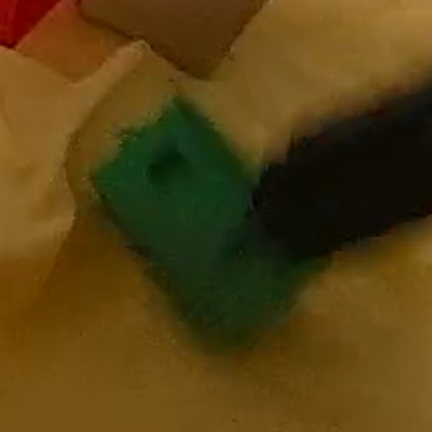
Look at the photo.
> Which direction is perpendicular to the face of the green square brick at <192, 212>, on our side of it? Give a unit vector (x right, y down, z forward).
x=0.16, y=-0.54, z=-0.83
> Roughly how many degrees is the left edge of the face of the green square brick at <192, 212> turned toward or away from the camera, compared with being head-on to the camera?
10 deg toward the camera
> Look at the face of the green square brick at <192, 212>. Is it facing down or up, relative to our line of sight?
up
